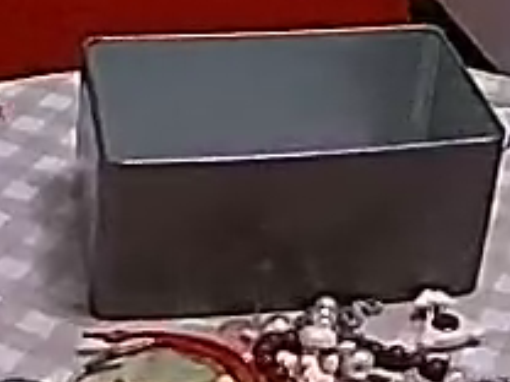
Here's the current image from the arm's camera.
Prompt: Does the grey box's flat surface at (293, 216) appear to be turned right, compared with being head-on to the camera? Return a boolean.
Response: True

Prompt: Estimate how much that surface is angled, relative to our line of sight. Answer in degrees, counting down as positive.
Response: 34

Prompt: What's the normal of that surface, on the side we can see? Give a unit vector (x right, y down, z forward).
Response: [0.19, 0.53, -0.83]

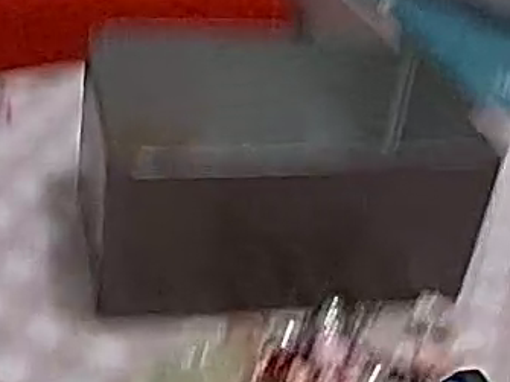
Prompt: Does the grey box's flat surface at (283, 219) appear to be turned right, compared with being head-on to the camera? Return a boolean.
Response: True

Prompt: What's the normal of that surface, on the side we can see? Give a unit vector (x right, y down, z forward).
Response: [0.24, 0.57, -0.79]

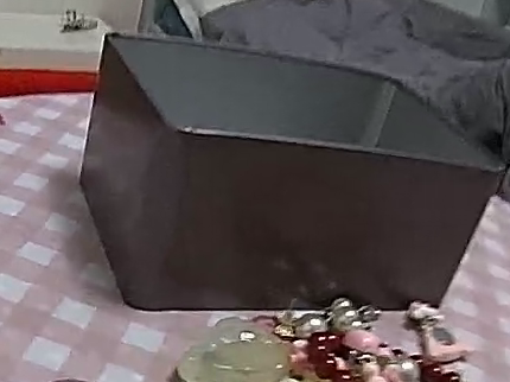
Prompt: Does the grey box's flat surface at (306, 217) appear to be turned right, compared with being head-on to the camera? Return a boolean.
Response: True

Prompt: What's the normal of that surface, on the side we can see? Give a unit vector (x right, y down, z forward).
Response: [0.37, 0.50, -0.78]

